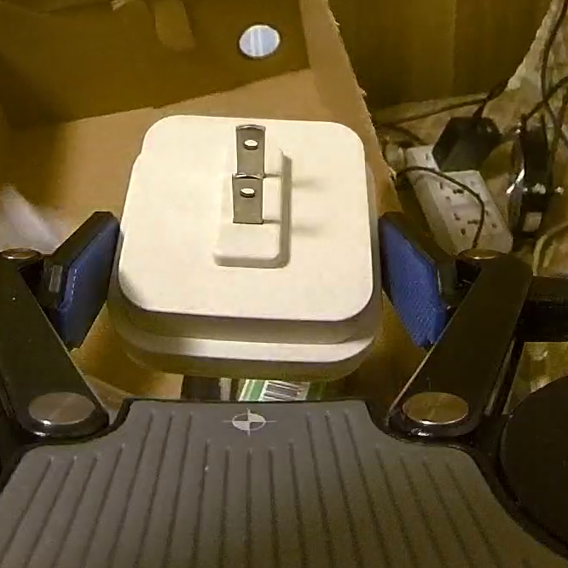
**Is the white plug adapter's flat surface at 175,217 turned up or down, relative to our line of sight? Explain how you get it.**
Normal (right, down, forward): [0.06, -0.44, -0.90]
Result: up

